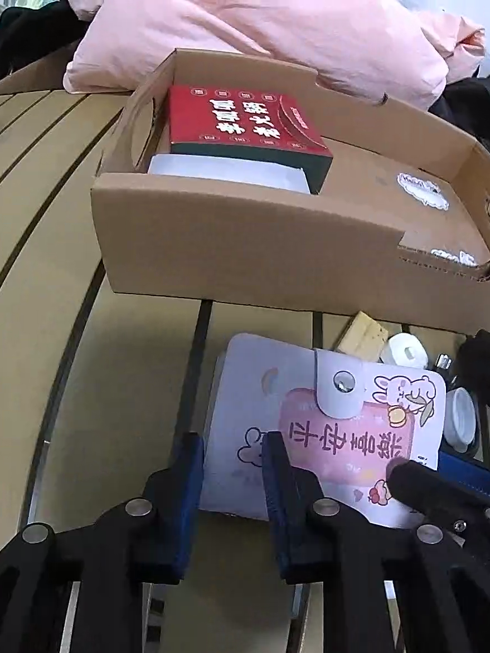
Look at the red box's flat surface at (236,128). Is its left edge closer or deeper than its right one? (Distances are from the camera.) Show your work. Normal (right, down, forward): (0.21, -0.49, -0.84)
Result: Closer.
